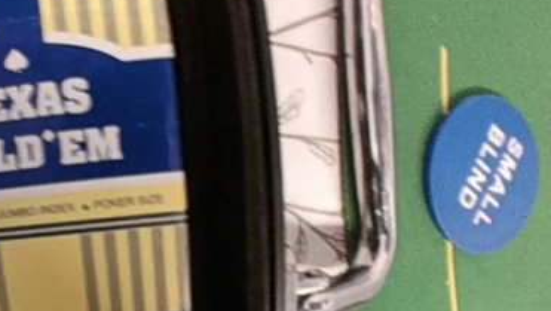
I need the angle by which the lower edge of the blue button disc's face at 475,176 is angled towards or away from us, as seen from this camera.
away by 6°

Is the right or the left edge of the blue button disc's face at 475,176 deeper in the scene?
right

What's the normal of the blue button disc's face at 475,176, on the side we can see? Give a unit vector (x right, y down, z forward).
(0.30, 0.03, -0.95)

